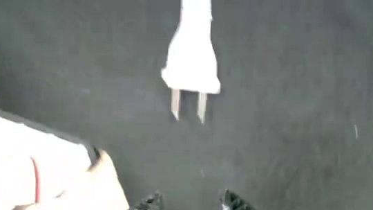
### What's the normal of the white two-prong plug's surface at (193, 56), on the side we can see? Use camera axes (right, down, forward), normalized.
x=0.02, y=0.28, z=-0.96

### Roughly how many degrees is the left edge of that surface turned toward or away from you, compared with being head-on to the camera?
Toward me by 2°.

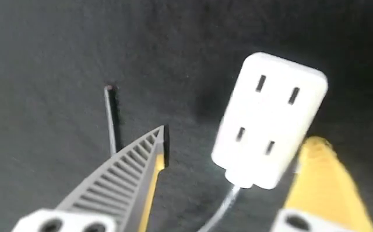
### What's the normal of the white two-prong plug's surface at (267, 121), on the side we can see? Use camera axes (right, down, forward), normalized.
x=-0.37, y=0.29, z=-0.88

